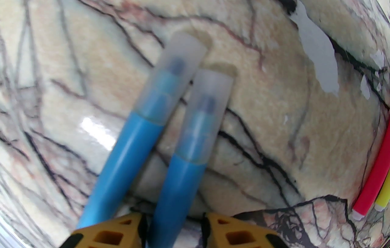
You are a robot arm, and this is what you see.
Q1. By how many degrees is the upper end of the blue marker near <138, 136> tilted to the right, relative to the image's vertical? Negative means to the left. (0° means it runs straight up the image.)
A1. 29

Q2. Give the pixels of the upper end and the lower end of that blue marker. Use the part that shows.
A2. <194, 37> and <86, 234>

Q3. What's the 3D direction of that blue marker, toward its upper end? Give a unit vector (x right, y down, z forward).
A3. [0.50, -0.86, -0.06]

